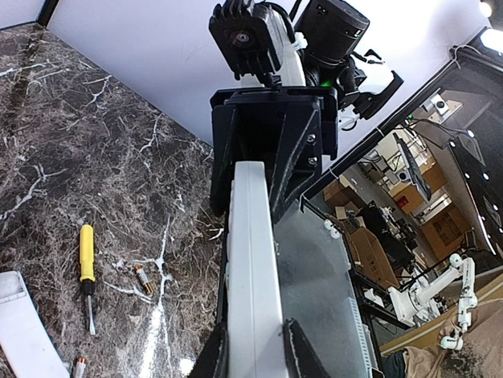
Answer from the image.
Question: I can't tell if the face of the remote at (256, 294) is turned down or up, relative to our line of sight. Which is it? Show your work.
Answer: Normal (right, down, forward): (0.02, -0.83, -0.55)
Result: up

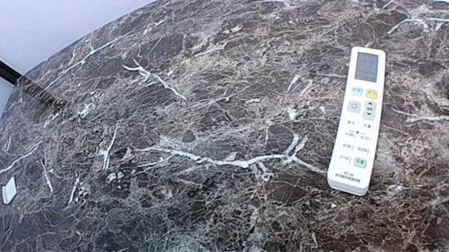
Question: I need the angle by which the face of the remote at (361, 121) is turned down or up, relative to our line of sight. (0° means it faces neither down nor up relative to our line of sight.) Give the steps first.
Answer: Normal (right, down, forward): (-0.38, -0.52, -0.76)
Result: up by 34 deg

